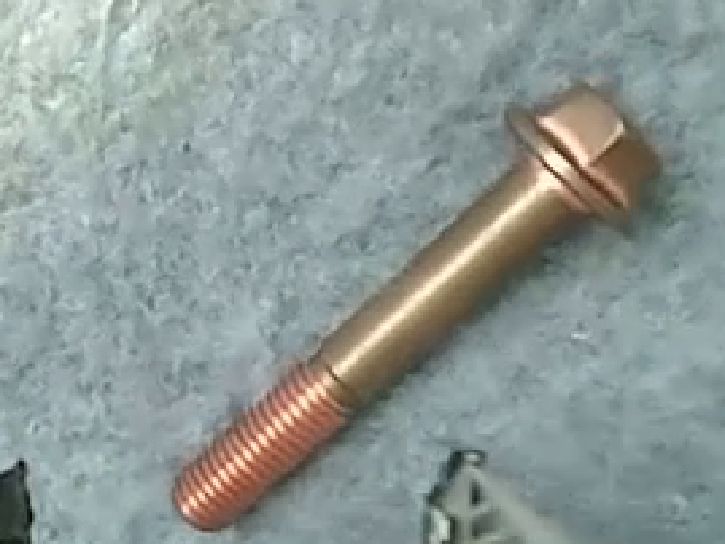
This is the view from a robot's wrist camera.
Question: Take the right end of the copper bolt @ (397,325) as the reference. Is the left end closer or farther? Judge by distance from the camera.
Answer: farther

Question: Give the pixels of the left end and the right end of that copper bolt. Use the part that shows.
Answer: (186,520) and (627,113)

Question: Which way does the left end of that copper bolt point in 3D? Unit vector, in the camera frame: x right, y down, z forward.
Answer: x=-0.70, y=0.69, z=0.19

